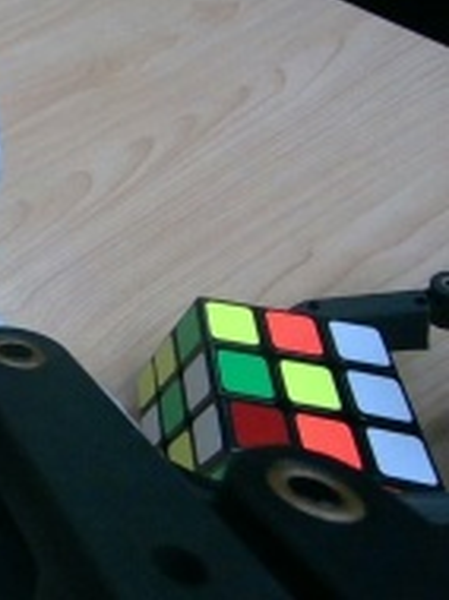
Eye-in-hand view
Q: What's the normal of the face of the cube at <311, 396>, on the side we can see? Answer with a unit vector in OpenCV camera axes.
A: x=0.44, y=-0.58, z=-0.69
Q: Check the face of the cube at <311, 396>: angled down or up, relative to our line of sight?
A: up
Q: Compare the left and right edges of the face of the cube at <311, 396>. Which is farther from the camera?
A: right
